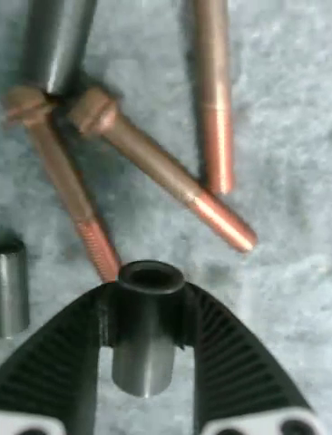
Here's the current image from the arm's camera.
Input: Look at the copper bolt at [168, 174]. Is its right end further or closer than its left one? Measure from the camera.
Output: further
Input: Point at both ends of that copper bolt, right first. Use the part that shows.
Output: [253, 246] and [79, 98]
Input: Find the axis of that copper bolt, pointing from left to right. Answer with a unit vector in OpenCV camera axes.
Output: [0.75, 0.61, 0.26]
